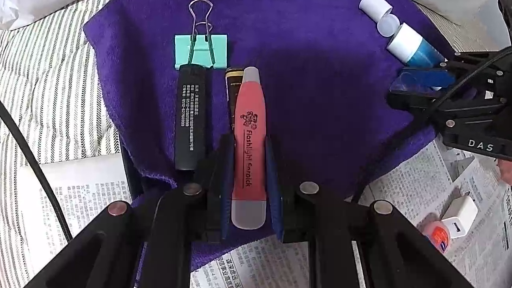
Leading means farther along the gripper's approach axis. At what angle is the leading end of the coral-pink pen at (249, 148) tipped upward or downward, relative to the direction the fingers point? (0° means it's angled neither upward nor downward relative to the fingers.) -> 47° up
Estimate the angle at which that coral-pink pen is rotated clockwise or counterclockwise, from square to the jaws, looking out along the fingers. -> 2° CW
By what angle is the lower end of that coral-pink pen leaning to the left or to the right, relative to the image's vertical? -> 1° left
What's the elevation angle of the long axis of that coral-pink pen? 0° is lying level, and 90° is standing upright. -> 4°
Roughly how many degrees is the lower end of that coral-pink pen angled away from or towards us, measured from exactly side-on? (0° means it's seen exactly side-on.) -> 13° towards
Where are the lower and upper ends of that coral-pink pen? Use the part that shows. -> (247, 229) and (251, 66)
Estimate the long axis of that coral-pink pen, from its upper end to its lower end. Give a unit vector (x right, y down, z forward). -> [-0.01, 0.98, -0.22]
